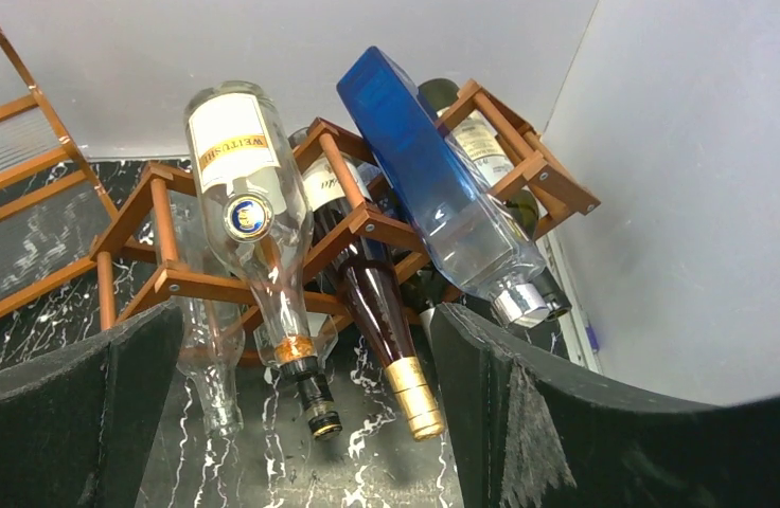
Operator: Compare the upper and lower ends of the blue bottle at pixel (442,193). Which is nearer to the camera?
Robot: lower
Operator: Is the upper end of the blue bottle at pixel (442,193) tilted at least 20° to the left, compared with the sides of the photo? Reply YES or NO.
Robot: YES
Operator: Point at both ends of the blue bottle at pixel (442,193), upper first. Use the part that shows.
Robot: (352,60) and (532,327)
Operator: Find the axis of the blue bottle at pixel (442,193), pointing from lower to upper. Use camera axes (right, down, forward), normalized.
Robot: (-0.41, -0.77, 0.48)
